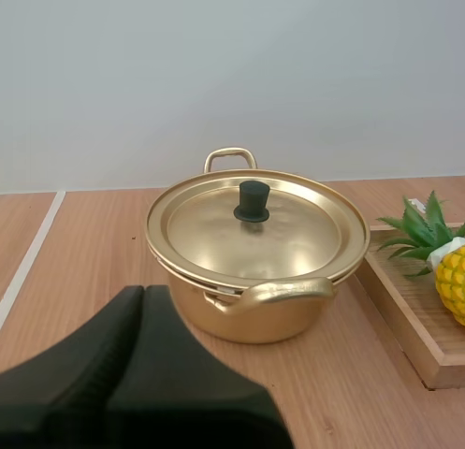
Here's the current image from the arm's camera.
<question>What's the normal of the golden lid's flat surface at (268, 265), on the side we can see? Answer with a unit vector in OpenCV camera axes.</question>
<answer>[0.02, -0.84, -0.54]</answer>
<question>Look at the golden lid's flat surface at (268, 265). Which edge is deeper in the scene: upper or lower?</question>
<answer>upper</answer>
